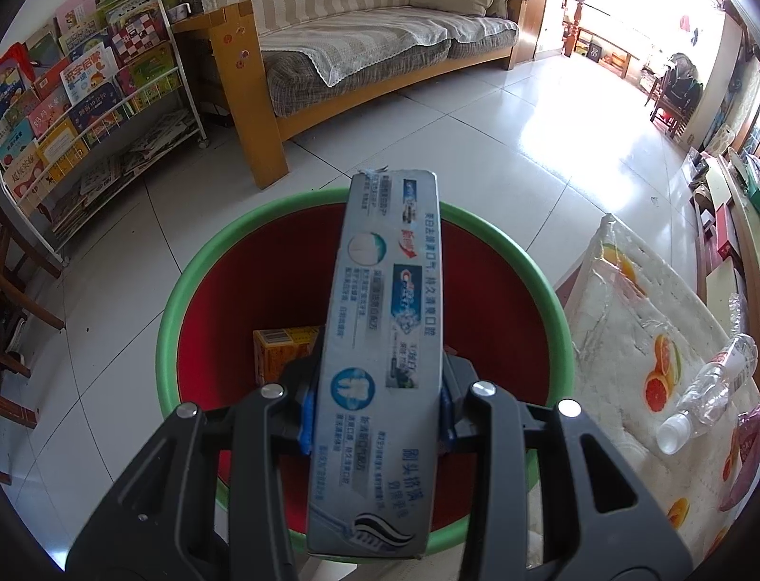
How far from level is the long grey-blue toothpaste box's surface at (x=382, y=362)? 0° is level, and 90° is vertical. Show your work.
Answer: Normal (right, down, forward): x=0.01, y=-0.37, z=-0.93
Up: x=0.01, y=-0.45, z=-0.89
Result: 5°
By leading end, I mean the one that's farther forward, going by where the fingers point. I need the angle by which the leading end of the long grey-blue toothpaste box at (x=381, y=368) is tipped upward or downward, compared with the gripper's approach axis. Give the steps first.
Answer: Ends: upper (x=400, y=168); lower (x=357, y=560)
Axis, lower to upper (right, down, forward): x=0.10, y=-0.92, z=0.37
Fingers: x=-0.01, y=-0.35, z=0.94
Result: 48° up
